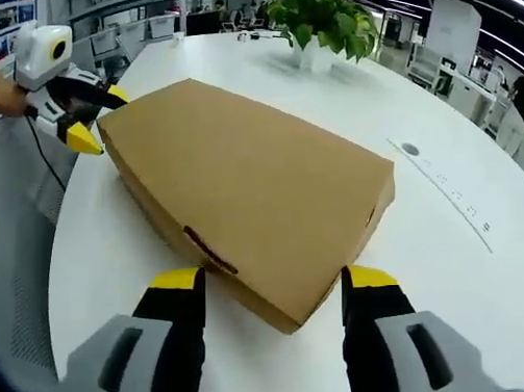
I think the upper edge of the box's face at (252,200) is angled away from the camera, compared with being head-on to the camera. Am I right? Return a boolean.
true

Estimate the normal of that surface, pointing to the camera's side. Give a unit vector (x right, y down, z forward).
x=0.02, y=-0.66, z=-0.76

